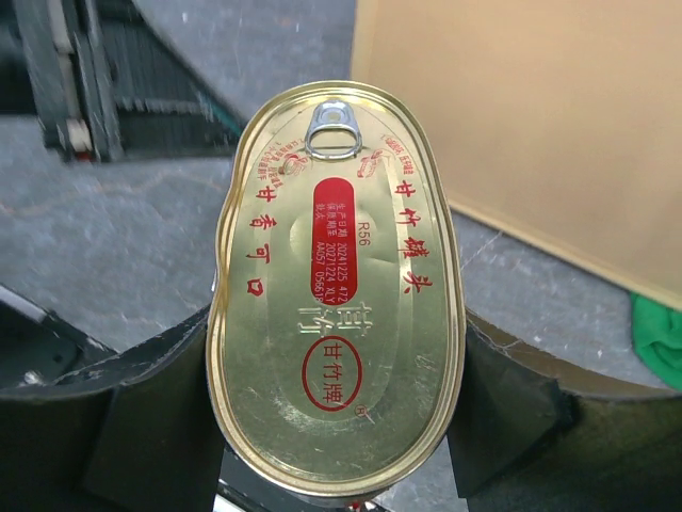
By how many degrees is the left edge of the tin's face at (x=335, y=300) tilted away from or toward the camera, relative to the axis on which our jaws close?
0 degrees.
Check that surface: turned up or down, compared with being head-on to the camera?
Up.
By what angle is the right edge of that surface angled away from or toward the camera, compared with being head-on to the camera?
0 degrees.
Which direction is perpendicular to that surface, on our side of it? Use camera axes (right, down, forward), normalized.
x=0.01, y=-0.49, z=-0.87
